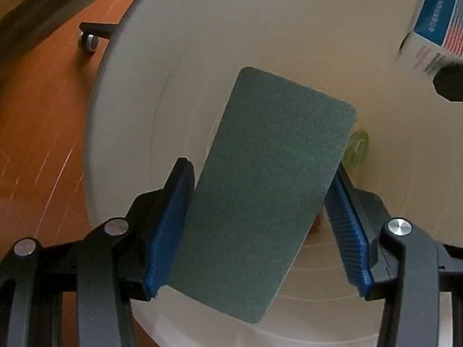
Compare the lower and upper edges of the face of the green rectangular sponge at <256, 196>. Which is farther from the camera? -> lower
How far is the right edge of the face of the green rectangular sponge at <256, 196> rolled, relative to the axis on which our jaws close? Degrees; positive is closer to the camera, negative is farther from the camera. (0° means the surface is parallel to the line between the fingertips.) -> 7
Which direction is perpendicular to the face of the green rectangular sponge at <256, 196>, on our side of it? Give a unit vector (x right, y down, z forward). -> [-0.19, 0.16, -0.97]
